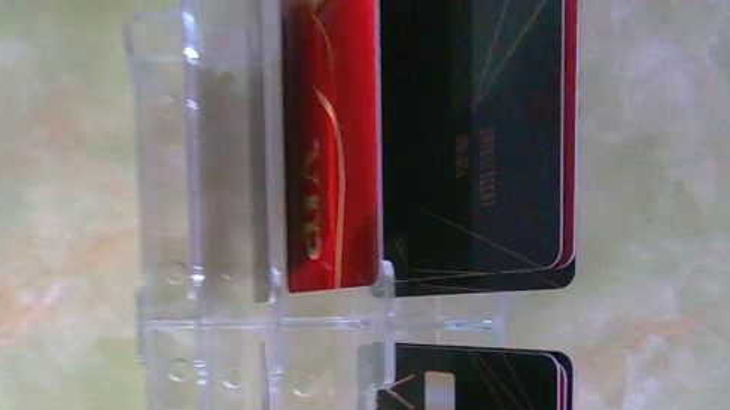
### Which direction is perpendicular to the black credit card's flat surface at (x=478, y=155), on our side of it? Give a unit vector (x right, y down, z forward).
x=-0.77, y=-0.08, z=-0.63

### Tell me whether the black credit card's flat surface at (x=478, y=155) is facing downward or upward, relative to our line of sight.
Up.

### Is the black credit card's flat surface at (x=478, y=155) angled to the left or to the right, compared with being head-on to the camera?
Left.

